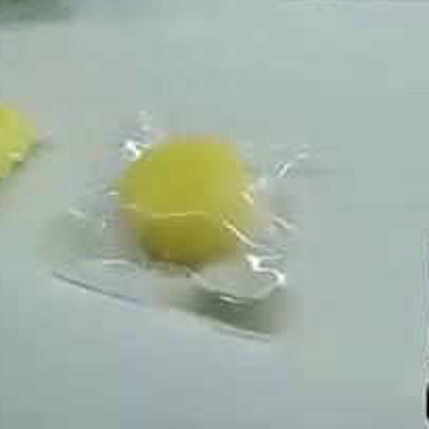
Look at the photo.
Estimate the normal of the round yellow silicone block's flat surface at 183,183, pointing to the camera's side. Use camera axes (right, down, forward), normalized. [-0.21, -0.56, -0.81]
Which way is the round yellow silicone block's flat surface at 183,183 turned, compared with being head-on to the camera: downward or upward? up
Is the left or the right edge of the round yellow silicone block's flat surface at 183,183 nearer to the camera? right
